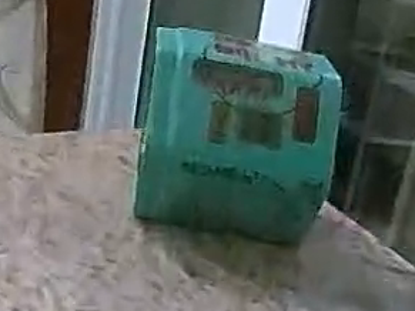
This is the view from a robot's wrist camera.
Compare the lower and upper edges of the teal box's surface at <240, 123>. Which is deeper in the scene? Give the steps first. Normal (right, down, forward): x=0.13, y=-0.11, z=-0.99
Result: the upper edge
